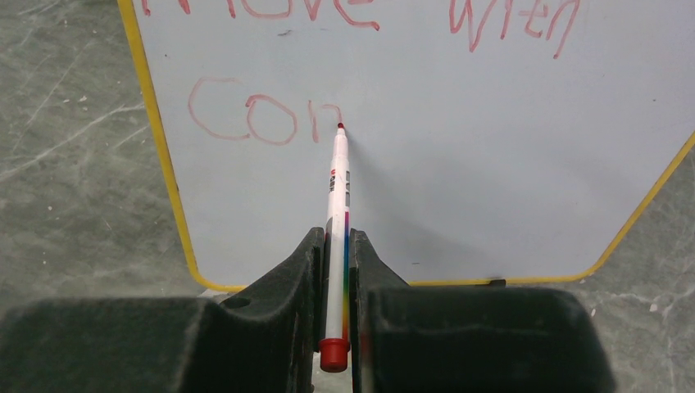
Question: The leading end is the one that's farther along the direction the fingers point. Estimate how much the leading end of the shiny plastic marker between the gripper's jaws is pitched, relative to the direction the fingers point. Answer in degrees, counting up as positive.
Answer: -11

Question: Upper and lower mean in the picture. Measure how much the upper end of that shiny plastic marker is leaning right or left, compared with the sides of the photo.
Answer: 2 degrees right

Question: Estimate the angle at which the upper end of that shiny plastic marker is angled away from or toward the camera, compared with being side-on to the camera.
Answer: 49 degrees away from the camera

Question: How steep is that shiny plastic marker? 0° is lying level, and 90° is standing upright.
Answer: 35 degrees

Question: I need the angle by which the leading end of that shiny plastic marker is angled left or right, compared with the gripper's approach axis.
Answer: 1 degree left

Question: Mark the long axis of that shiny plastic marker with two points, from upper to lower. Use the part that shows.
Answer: column 341, row 123 and column 333, row 372

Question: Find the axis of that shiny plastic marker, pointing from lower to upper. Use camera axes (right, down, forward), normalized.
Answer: x=0.00, y=-0.64, z=0.77

